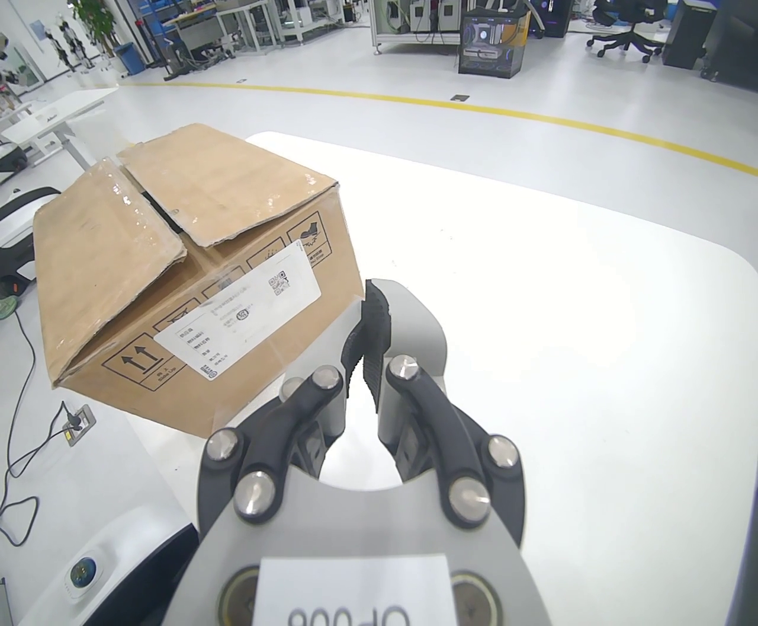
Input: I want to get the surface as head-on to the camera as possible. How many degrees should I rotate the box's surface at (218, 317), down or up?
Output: Turn it up by 36°
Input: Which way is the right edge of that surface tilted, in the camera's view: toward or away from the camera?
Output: Away
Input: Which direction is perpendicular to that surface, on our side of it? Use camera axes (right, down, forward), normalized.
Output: x=0.69, y=0.54, z=-0.48
